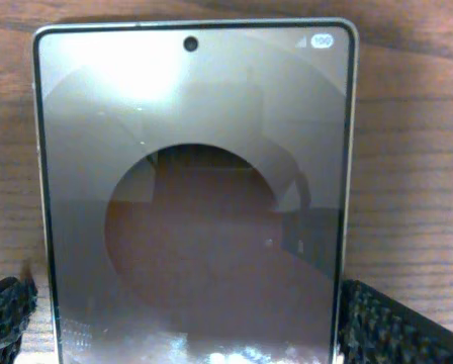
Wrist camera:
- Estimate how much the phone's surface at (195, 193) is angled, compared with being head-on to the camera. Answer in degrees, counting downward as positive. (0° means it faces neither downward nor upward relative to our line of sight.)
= 12
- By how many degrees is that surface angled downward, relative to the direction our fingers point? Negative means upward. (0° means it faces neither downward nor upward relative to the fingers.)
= -16
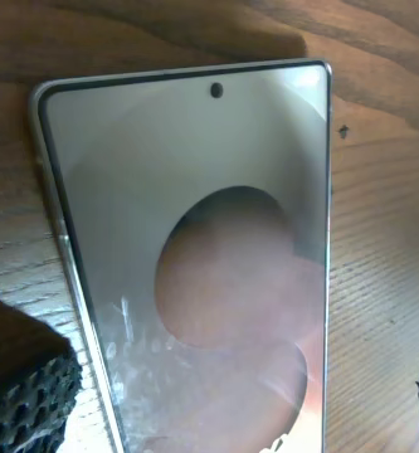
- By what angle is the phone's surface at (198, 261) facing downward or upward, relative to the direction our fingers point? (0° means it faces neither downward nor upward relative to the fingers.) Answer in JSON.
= {"direction": "up", "degrees": 7}
